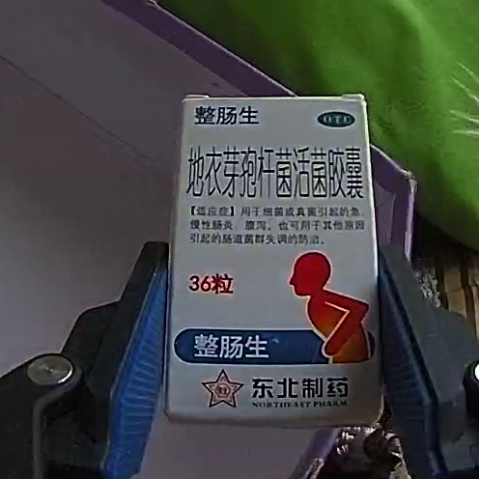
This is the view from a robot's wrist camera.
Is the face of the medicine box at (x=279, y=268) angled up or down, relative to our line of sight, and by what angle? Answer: 15° up.
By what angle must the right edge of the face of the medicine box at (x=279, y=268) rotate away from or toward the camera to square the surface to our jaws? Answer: Turn it 1° toward the camera.
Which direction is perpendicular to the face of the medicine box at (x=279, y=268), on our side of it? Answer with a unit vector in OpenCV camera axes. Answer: (-0.02, -0.31, -0.95)
